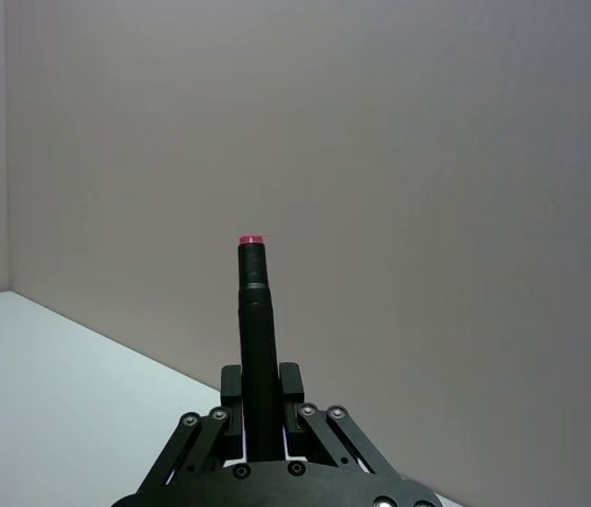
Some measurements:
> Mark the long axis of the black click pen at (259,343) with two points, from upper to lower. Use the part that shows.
(252,236) and (266,460)
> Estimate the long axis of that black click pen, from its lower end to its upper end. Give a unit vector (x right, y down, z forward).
x=-0.10, y=-0.87, z=0.49
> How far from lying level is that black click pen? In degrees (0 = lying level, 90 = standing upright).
40°
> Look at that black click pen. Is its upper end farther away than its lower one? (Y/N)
Y
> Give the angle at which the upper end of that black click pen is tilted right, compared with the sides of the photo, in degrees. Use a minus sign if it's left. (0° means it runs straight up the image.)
-4
